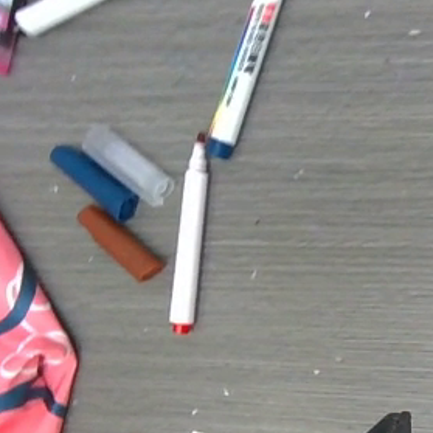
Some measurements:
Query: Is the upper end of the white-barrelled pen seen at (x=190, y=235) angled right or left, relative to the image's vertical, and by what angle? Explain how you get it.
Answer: Ends: upper (x=200, y=133); lower (x=180, y=333)
Result: 6° right
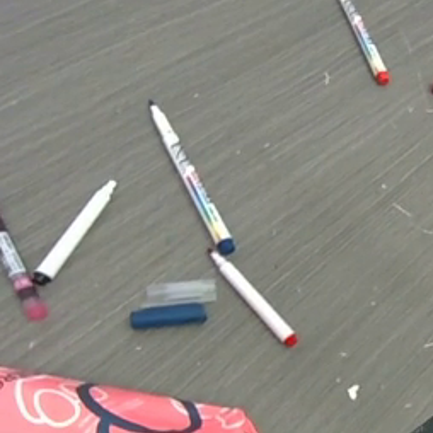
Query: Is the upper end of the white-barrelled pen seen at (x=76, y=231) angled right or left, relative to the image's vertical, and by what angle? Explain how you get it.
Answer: Ends: upper (x=114, y=181); lower (x=36, y=283)
Result: 37° right
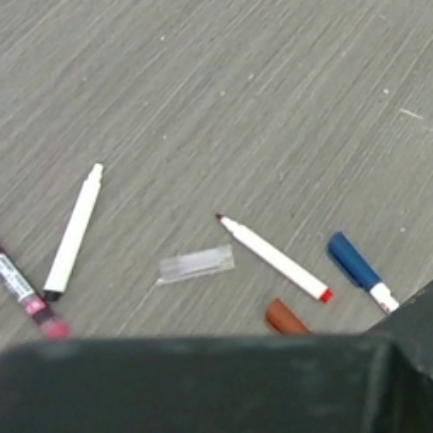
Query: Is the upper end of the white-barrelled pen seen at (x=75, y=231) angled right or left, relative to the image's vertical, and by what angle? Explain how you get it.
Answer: Ends: upper (x=100, y=164); lower (x=49, y=301)
Result: 20° right
